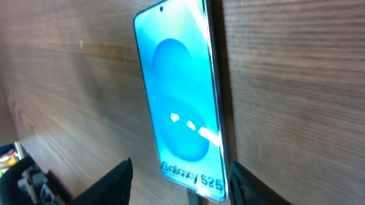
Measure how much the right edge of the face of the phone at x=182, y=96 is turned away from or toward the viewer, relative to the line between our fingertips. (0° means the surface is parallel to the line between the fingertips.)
40° toward the viewer
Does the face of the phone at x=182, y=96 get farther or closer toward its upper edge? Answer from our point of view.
Closer
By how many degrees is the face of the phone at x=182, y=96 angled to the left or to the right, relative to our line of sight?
41° to the left
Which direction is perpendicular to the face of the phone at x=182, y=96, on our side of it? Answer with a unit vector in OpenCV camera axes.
x=-0.64, y=0.25, z=-0.73
